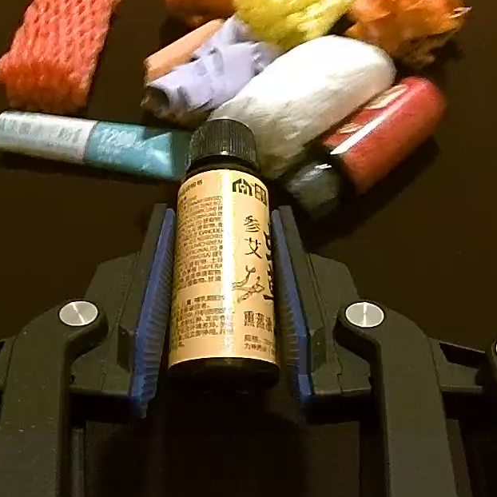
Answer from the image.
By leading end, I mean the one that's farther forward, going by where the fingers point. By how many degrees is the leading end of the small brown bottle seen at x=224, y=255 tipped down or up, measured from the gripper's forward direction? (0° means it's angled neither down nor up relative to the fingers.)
29° up
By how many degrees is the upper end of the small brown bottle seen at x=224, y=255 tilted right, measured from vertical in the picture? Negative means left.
1
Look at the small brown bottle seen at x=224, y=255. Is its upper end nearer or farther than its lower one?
farther
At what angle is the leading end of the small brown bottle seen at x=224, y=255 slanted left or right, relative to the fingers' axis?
1° right
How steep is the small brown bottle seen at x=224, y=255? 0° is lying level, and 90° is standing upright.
2°
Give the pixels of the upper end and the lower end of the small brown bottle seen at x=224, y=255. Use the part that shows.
x=226, y=119 and x=222, y=389
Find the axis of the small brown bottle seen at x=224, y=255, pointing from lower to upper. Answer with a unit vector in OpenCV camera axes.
x=-0.02, y=-0.87, z=0.49
